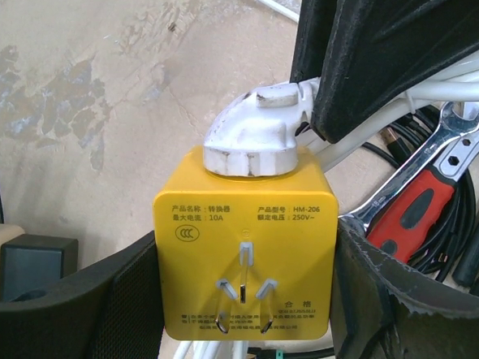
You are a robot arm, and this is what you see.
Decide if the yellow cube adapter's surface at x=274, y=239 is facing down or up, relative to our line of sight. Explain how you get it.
Normal (right, down, forward): x=-0.05, y=0.34, z=-0.94
Result: down

